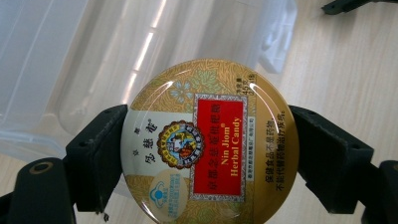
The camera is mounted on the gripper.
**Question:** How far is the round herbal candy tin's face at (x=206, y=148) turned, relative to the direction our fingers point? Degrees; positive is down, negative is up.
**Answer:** -22

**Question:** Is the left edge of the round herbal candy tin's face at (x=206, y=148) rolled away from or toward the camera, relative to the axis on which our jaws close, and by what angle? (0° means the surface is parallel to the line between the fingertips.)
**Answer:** away by 1 deg

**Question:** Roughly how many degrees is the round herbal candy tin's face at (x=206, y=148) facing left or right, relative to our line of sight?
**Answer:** right by 4 deg

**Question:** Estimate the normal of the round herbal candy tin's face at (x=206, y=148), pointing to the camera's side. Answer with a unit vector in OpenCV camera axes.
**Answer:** (0.04, -0.05, -1.00)

